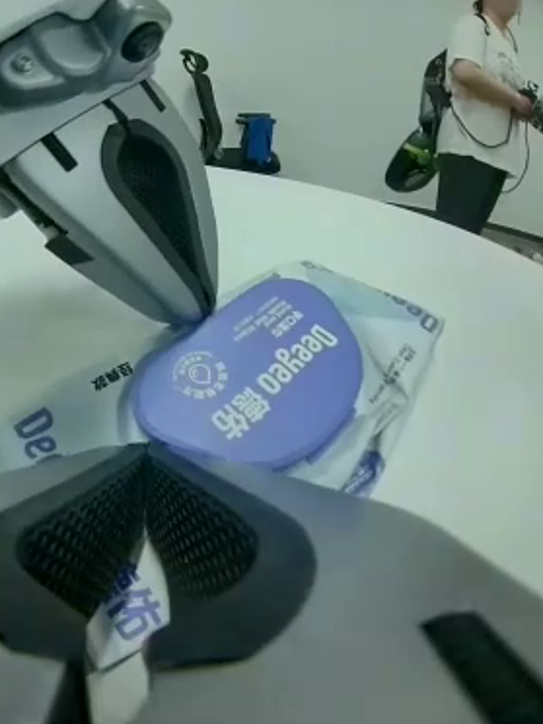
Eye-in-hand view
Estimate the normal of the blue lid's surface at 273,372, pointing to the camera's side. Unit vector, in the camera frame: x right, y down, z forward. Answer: [0.21, -0.46, -0.86]
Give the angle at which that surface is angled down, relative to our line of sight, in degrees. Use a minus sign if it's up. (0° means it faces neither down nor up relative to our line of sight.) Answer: -26
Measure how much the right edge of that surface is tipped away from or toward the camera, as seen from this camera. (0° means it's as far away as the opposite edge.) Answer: 14° away
